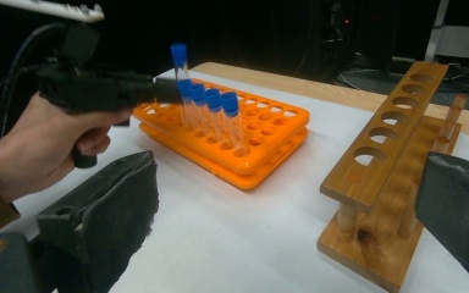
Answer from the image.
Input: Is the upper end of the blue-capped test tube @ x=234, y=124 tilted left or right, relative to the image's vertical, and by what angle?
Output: 12° left
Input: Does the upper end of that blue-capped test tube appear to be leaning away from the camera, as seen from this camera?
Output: No
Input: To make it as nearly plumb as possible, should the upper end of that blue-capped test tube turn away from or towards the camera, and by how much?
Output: Turn it 5° away from the camera
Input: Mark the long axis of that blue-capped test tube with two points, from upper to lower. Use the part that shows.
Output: x=227, y=92 and x=241, y=156
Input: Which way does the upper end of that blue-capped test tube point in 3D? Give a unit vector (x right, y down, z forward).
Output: (-0.17, -0.74, -0.66)
